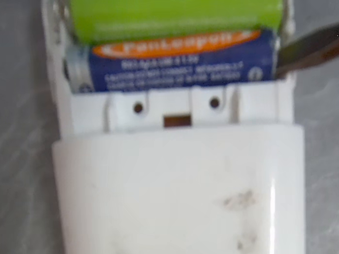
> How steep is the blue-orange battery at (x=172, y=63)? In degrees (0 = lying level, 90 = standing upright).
0 deg
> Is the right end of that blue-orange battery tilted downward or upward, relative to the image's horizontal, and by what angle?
upward by 6 deg
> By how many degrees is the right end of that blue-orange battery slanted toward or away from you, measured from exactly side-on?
toward me by 2 deg
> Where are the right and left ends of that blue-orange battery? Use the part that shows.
(x=277, y=53) and (x=66, y=74)
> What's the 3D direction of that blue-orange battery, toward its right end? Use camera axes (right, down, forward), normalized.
x=0.99, y=-0.11, z=-0.06
